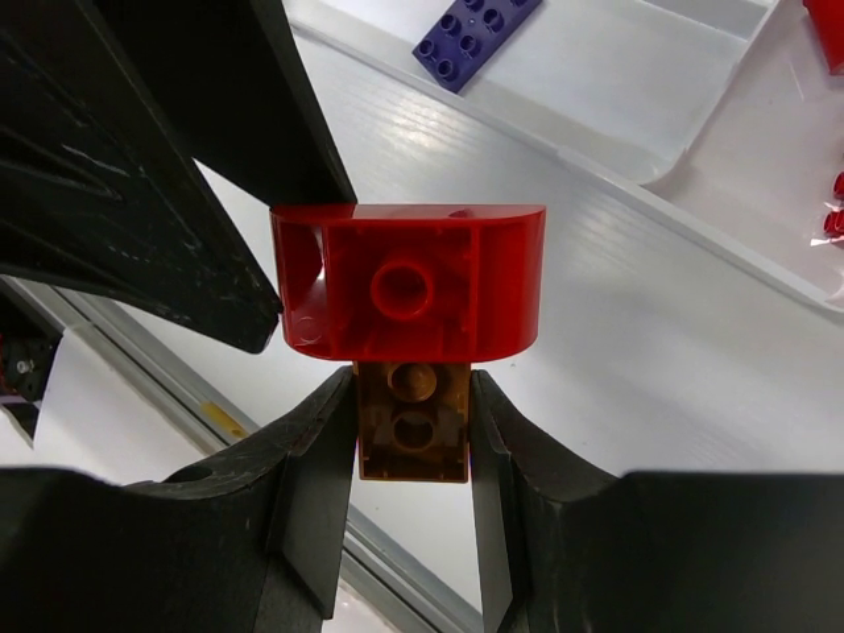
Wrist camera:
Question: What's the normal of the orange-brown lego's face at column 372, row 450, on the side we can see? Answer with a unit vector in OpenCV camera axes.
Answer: [-0.04, 0.32, -0.94]

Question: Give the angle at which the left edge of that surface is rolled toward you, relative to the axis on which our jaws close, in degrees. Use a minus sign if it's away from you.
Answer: -1

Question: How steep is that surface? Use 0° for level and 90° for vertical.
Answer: 25°

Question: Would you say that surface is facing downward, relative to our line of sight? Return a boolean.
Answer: true

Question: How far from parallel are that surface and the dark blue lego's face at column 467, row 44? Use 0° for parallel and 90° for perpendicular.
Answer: 22°

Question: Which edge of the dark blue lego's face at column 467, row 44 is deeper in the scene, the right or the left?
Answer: left

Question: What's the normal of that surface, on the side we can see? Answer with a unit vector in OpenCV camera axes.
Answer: [-0.37, 0.11, -0.92]

